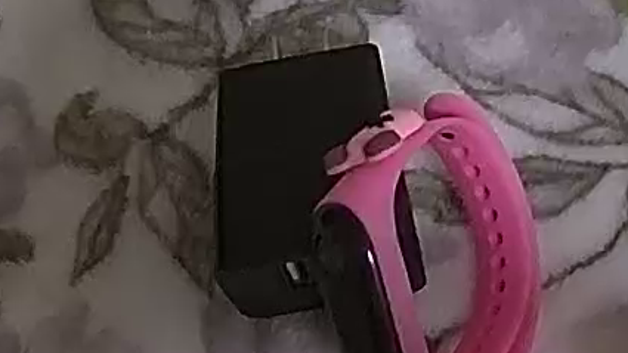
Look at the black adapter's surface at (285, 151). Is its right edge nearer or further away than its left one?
nearer

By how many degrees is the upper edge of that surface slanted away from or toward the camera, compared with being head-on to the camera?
away by 31 deg

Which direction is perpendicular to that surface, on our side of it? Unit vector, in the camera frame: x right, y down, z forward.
[-0.20, -0.48, -0.86]

